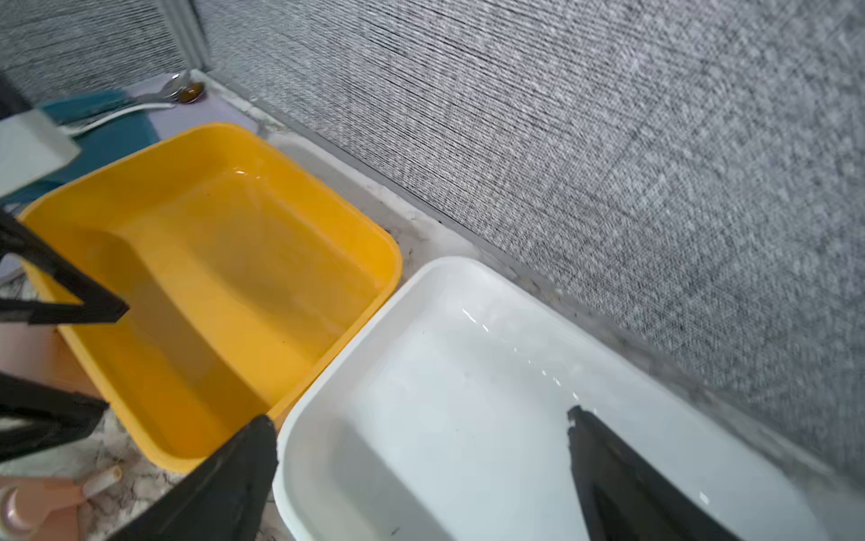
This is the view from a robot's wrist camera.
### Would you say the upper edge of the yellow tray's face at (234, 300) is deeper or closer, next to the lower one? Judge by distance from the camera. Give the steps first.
Normal (right, down, forward): (0.10, -0.54, -0.84)
Result: deeper

